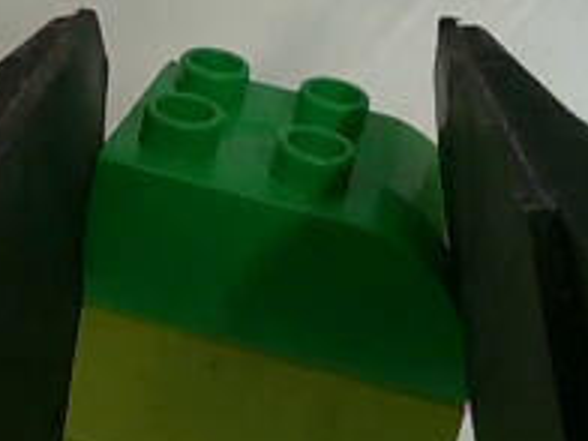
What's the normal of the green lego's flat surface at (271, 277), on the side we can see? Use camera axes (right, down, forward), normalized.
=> (-0.14, 0.40, -0.90)
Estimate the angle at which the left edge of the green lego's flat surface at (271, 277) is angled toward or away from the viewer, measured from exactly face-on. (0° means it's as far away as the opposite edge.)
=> Away by 10 deg.
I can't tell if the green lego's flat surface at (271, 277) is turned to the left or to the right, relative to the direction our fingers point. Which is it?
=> Left.
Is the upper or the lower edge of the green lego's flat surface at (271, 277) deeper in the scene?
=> Lower.
